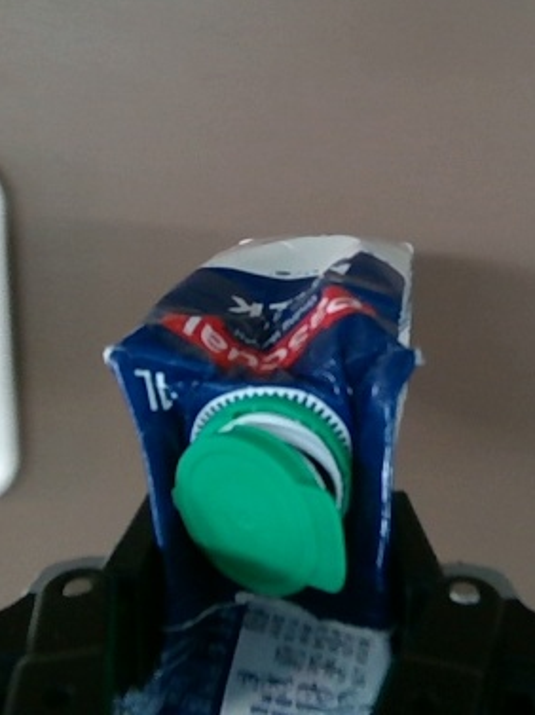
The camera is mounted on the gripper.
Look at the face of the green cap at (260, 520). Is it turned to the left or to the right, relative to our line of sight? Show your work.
Normal (right, down, forward): [-0.39, 0.41, -0.82]
Result: Left.
